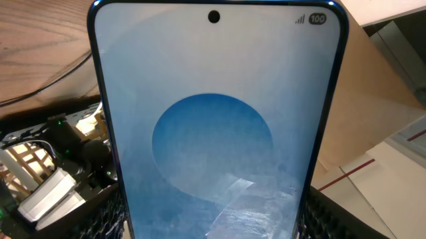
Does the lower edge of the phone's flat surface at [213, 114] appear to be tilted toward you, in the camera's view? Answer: nope
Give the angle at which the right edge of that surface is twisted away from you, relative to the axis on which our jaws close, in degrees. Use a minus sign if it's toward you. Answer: -2
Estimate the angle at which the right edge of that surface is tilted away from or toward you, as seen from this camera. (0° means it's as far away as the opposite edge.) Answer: 3° toward
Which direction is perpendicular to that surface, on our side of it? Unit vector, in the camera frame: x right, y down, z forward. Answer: (-0.05, 0.38, -0.93)
